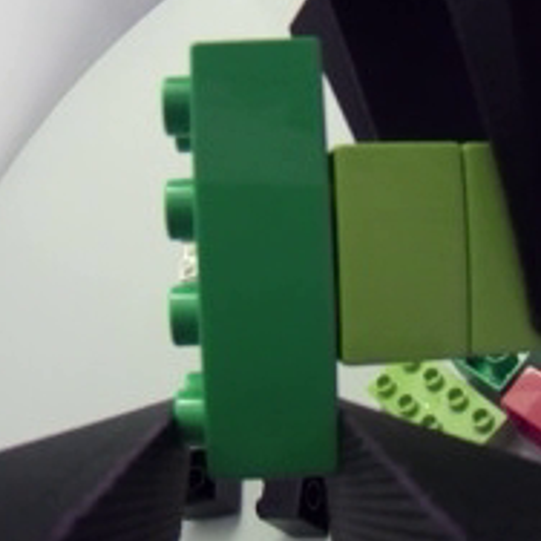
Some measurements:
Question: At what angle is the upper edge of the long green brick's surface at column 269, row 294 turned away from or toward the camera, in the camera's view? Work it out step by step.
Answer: Normal (right, down, forward): x=-0.05, y=0.13, z=-0.99
Result: Toward the camera by 9°

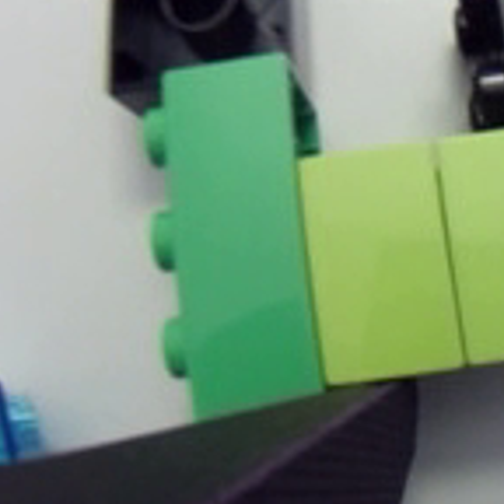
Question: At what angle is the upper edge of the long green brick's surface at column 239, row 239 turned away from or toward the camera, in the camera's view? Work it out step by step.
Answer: Normal (right, down, forward): x=-0.26, y=-0.10, z=-0.96
Result: Away from the camera by 7°

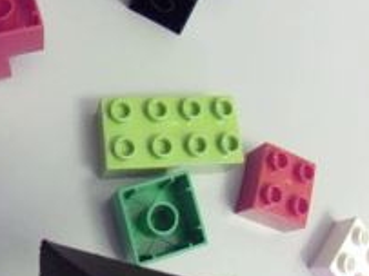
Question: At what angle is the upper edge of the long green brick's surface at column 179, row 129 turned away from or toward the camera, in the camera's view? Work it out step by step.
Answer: Normal (right, down, forward): x=0.31, y=-0.32, z=-0.90
Result: Away from the camera by 20°

